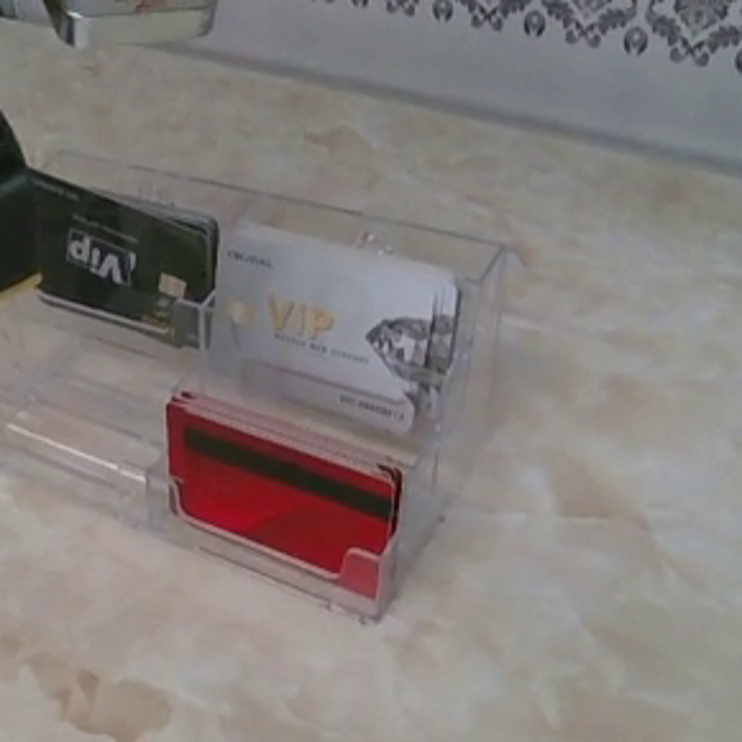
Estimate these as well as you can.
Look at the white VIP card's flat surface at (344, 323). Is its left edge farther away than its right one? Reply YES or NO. YES
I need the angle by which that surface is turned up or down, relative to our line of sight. 13° down
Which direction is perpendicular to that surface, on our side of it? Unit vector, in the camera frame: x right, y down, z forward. [-0.36, 0.24, -0.90]
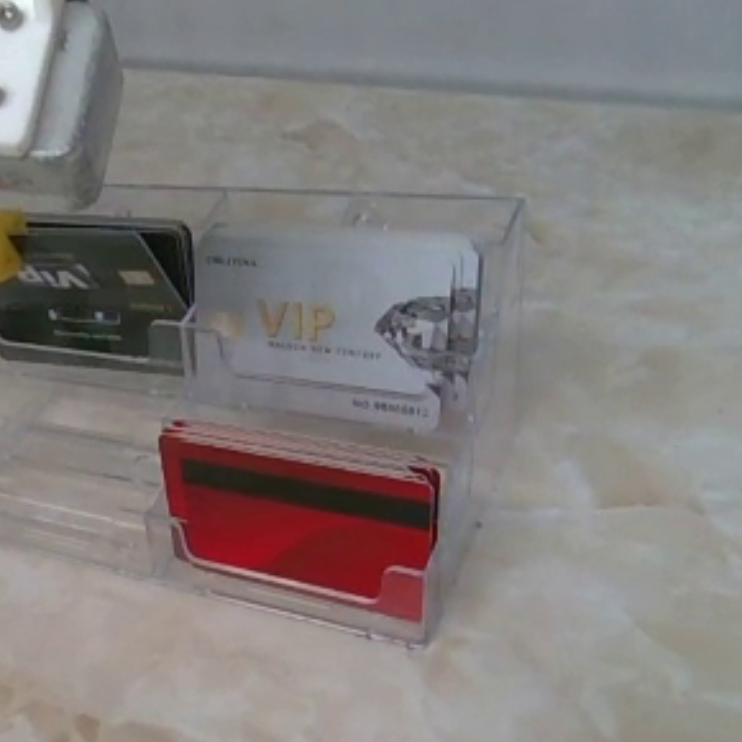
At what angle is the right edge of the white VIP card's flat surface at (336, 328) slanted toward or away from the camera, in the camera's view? 21° toward
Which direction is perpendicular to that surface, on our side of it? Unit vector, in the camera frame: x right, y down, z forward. [-0.33, 0.25, -0.91]
